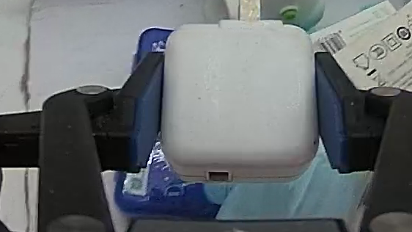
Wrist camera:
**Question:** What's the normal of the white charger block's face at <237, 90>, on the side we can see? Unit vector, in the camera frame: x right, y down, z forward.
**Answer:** [-0.06, -0.32, -0.95]

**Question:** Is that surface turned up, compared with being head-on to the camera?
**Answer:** Yes.

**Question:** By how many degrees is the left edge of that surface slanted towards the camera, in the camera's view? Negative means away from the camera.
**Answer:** -1

